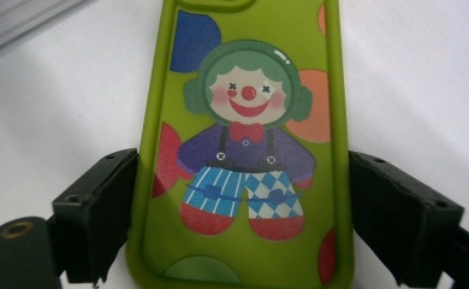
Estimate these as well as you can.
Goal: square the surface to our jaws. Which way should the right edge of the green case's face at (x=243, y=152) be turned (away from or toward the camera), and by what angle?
Turn it away from the camera by 1 degree

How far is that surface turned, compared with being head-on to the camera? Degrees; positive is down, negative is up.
-15

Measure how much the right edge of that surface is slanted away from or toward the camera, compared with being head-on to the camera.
Away by 6 degrees

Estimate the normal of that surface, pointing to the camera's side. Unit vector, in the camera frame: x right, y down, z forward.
x=0.06, y=-0.28, z=-0.96

